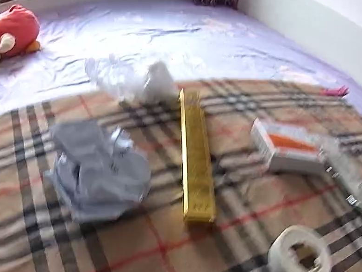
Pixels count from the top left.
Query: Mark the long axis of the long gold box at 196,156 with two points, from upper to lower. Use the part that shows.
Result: 188,88 and 201,225
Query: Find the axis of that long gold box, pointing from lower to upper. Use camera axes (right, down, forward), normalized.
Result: (-0.02, -0.58, 0.81)
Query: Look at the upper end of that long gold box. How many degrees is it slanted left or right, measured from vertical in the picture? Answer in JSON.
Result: {"direction": "left", "degrees": 5}
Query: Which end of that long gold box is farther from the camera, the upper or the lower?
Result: upper
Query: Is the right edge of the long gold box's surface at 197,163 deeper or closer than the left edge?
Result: deeper
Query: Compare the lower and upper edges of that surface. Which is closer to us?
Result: lower
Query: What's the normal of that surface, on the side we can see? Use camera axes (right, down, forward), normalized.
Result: (0.07, -0.81, -0.58)
